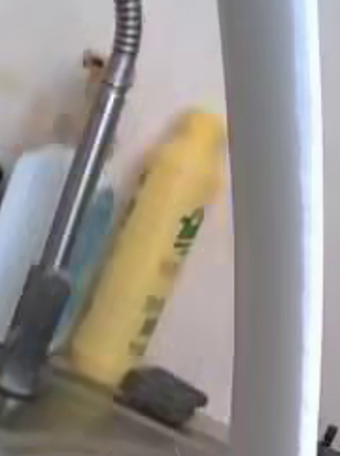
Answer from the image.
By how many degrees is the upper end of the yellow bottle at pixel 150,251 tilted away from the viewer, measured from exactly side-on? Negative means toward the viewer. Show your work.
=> Ends: upper 207,112; lower 96,381
Axis, lower to upper (right, down, forward): x=0.40, y=-0.92, z=-0.05
Result: -5
